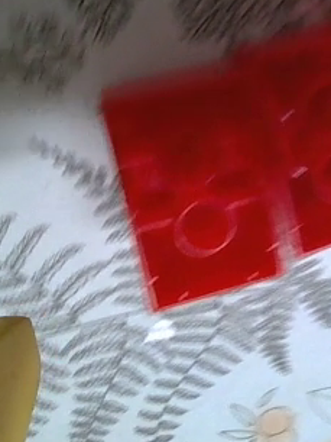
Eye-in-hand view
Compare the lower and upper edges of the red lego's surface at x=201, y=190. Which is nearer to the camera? The upper edge.
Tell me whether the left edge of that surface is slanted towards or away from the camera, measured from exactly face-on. Towards the camera.
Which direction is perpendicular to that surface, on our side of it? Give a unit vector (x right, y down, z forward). [0.14, 0.36, -0.92]
